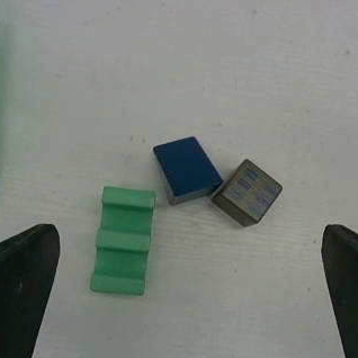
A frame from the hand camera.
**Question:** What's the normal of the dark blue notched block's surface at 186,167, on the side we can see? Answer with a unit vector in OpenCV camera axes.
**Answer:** [-0.15, -0.77, -0.62]

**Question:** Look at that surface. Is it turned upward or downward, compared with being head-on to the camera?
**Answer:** Up.

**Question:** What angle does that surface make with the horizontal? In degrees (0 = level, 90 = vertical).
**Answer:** 42 deg.

